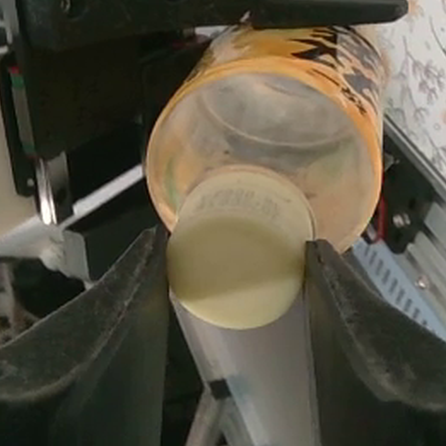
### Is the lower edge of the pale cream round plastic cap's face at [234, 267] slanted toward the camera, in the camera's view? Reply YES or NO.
NO

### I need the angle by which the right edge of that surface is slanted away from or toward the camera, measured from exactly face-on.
1 deg toward

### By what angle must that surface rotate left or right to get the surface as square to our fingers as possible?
Turn it 1 deg left

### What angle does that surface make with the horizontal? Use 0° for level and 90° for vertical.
65 deg

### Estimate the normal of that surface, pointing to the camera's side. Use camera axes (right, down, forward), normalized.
(-0.03, 0.36, -0.93)

